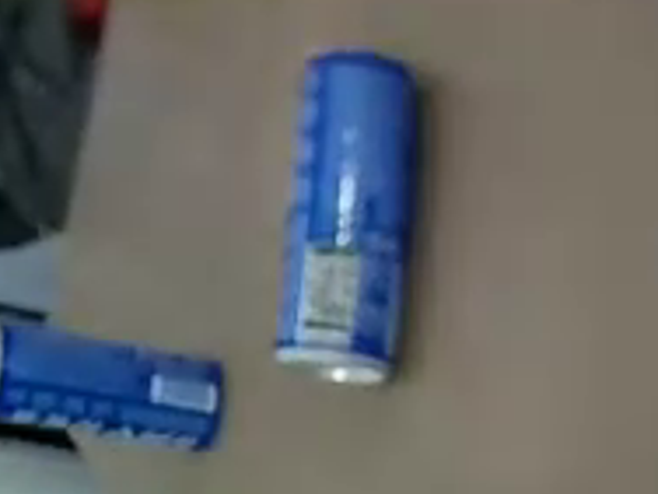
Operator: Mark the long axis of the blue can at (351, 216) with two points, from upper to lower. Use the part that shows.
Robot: (363, 52) and (332, 379)
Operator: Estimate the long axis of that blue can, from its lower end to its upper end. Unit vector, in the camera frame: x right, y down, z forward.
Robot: [0.12, -0.97, 0.22]
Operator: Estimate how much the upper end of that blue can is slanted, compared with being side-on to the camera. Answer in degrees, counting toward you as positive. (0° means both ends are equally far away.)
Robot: -14
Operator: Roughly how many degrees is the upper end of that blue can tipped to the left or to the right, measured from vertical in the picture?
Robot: right by 6°
